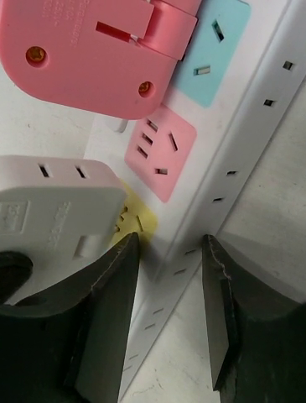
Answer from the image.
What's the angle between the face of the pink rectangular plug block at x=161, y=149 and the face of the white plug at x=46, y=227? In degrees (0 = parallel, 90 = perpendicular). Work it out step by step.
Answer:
Normal (right, down, forward): x=-0.74, y=0.12, z=-0.67
Other normal: x=0.47, y=0.63, z=-0.62
Result: 82°
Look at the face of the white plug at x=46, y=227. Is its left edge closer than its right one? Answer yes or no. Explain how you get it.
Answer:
Normal (right, down, forward): x=0.47, y=0.63, z=-0.62
Result: Yes
